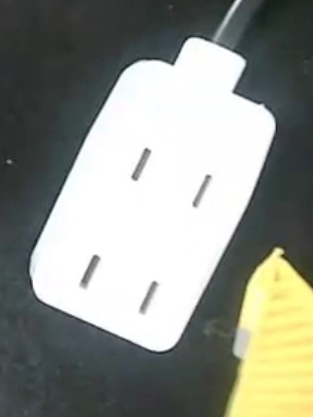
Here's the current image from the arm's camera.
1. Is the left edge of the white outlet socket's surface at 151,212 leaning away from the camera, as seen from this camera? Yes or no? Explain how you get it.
Normal (right, down, forward): (0.19, 0.12, -0.97)
Result: no
